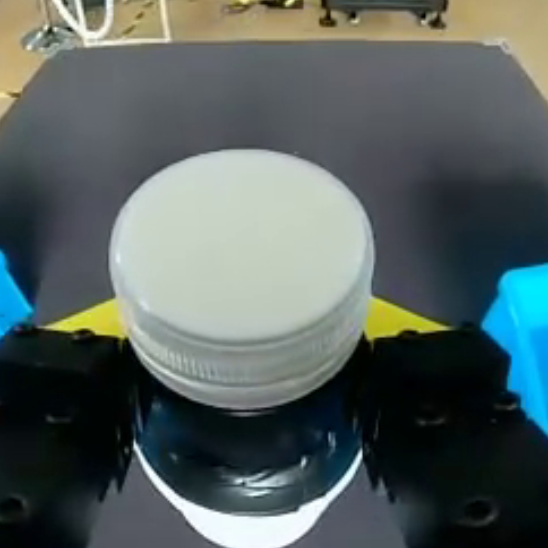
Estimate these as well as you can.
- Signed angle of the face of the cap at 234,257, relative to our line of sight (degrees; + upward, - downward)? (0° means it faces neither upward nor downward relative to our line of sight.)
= 32
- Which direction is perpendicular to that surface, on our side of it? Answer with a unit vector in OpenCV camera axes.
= x=0.01, y=-0.49, z=-0.87
